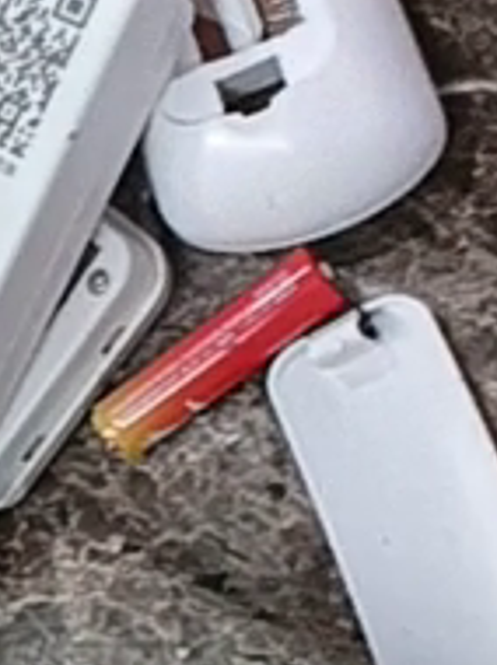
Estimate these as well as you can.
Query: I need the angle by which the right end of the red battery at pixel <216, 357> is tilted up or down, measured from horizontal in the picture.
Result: up by 37°
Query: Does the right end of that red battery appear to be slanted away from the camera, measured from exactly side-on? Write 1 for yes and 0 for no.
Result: 0
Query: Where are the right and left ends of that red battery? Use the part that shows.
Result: <328, 272> and <104, 441>
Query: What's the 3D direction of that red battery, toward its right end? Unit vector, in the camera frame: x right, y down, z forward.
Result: [0.79, -0.59, -0.15]
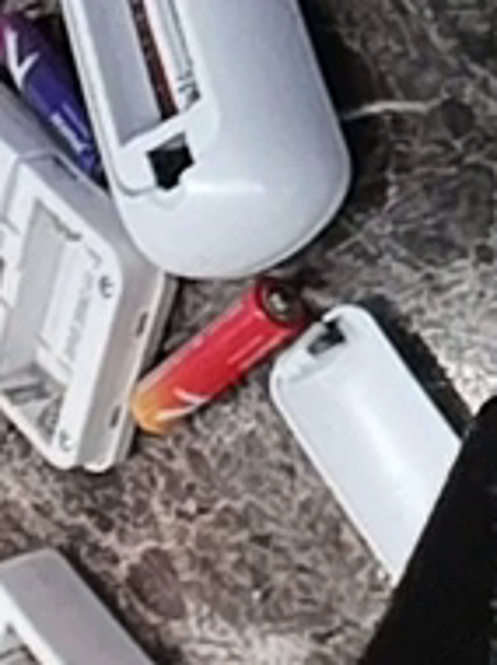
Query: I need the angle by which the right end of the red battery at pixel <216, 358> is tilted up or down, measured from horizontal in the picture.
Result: up by 37°
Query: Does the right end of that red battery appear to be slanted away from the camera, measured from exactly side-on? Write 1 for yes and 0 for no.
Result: 0
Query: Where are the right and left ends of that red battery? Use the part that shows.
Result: <298, 295> and <134, 420>
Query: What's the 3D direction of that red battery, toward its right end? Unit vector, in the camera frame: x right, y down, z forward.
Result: [0.59, -0.46, -0.66]
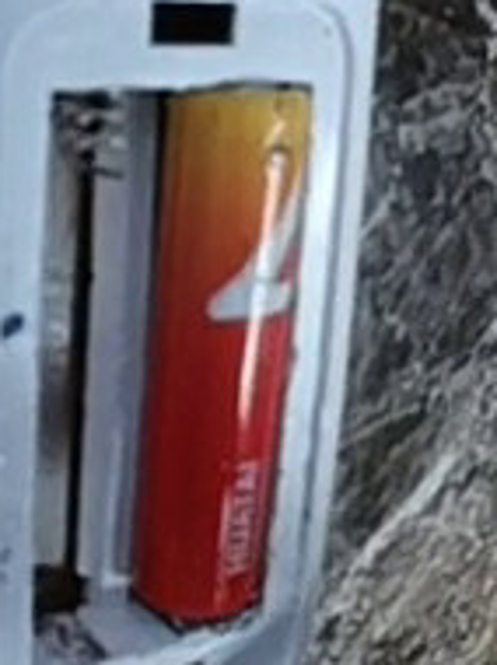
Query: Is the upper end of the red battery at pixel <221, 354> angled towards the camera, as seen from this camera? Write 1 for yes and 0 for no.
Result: 1
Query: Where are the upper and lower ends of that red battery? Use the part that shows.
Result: <246, 85> and <192, 622>
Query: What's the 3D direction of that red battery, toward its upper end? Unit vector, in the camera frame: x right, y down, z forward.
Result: [0.09, -0.94, -0.34]
